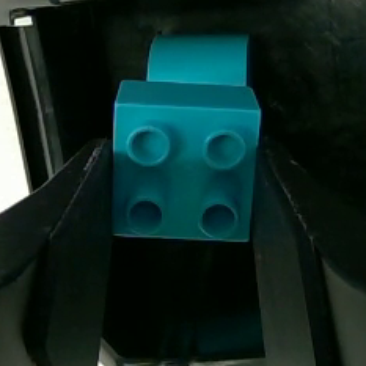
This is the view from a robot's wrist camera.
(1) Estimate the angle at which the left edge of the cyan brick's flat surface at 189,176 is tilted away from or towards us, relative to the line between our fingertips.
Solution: 0 degrees
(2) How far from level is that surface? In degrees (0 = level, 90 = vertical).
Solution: 6 degrees
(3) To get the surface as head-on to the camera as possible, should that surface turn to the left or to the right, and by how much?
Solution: Turn it 1 degree right
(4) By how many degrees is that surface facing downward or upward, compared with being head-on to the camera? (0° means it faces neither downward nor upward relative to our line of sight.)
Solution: 22 degrees down
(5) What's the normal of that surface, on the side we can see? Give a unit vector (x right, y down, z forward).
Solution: [-0.02, 0.39, -0.92]
